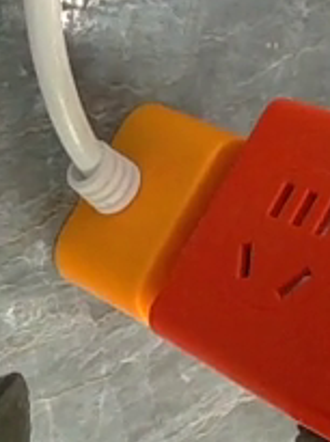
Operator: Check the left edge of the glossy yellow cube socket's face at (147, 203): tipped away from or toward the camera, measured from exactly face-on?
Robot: Away from the camera
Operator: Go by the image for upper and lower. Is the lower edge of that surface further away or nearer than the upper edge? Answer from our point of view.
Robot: Nearer
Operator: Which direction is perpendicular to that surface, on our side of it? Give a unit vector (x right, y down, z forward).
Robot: [-0.56, -0.37, -0.74]
